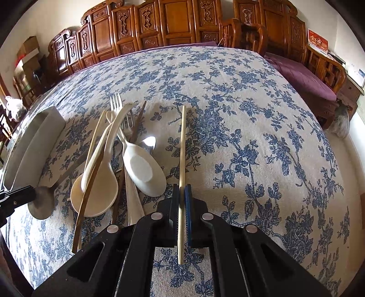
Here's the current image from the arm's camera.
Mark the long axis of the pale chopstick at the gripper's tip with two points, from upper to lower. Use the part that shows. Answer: (183, 105) and (181, 264)
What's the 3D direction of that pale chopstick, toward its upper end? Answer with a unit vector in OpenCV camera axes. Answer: x=0.01, y=-0.79, z=0.61
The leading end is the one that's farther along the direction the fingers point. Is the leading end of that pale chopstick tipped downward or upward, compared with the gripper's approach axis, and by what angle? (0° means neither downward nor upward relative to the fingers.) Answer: up by 40 degrees
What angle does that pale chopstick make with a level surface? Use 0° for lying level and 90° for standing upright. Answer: 2 degrees
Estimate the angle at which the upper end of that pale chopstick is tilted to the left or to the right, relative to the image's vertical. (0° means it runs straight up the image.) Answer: right by 1 degree
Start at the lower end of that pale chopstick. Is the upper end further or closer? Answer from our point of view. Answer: further
